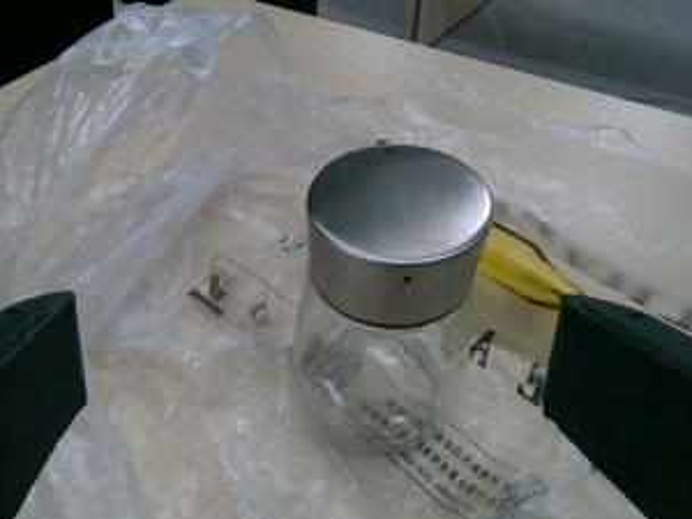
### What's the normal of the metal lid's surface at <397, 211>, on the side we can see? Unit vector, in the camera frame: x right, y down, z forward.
x=0.03, y=-0.64, z=-0.77

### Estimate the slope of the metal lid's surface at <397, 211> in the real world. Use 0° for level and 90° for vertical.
3 degrees

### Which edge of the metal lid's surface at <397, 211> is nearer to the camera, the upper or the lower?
lower

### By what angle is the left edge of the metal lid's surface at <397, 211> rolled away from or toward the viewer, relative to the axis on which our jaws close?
6 degrees away

